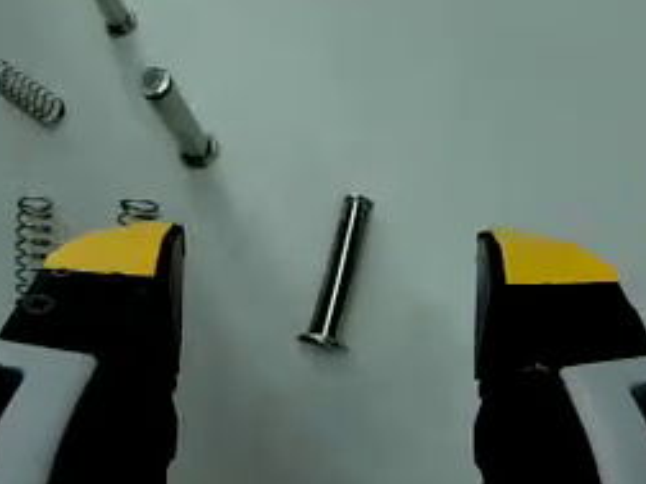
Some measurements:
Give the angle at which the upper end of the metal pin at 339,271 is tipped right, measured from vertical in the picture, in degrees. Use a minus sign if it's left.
15

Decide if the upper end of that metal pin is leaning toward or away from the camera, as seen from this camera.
Away.

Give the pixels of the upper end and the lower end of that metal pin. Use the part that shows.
359,195 and 318,347

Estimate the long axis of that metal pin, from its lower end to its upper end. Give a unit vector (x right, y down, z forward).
(0.25, -0.95, 0.20)

